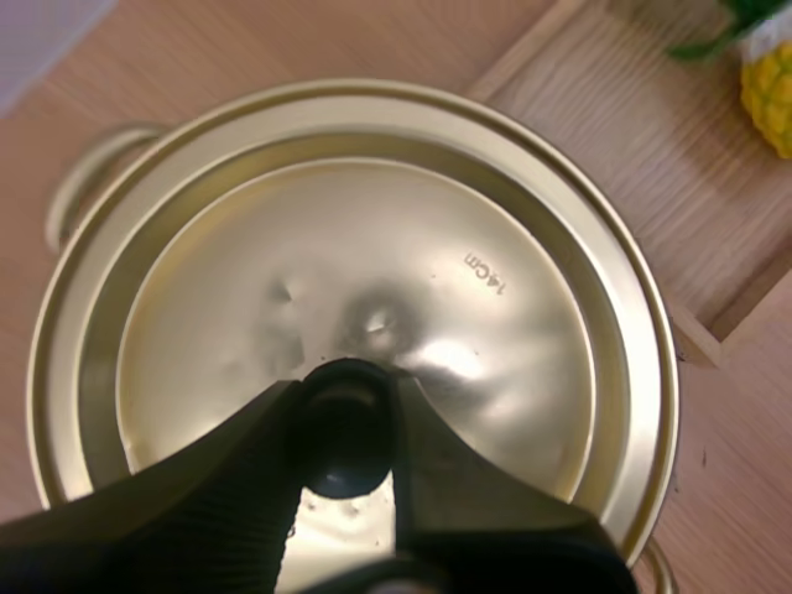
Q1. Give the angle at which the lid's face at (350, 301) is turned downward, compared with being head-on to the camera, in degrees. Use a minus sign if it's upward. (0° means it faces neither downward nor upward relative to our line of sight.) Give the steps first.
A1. Normal (right, down, forward): x=-0.01, y=0.05, z=-1.00
Result: 3

